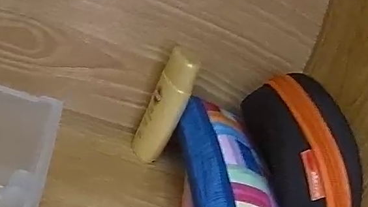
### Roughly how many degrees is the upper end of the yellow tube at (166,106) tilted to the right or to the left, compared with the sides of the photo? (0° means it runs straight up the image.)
24° right

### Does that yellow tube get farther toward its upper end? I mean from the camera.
no

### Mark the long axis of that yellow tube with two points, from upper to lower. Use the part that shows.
(188,51) and (140,161)

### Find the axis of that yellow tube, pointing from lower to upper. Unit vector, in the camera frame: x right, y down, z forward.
[0.42, -0.83, -0.38]

